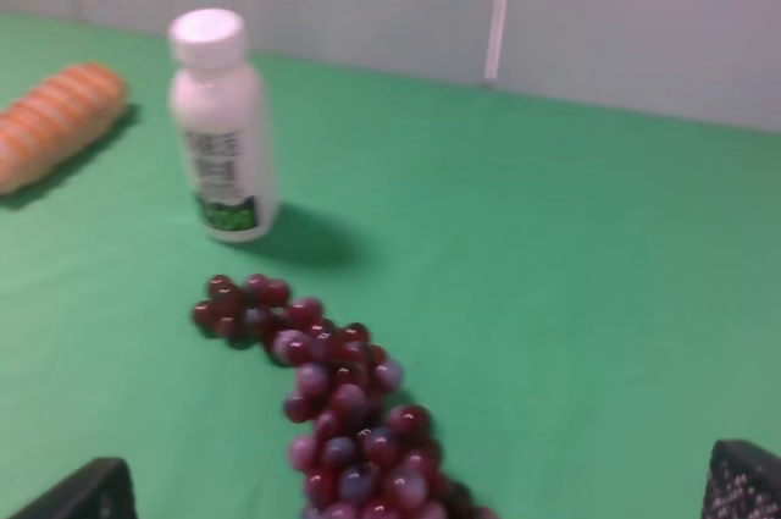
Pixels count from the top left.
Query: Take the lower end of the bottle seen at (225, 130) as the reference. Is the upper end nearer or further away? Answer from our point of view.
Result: nearer
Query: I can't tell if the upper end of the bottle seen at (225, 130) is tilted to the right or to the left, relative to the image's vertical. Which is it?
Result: to the left
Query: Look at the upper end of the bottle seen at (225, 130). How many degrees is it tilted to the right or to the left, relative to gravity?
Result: to the left by 1 degree
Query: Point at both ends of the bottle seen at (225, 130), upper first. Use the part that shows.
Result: (204, 9) and (243, 241)
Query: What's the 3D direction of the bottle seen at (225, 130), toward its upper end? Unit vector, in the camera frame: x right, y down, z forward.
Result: x=0.01, y=-0.75, z=-0.66
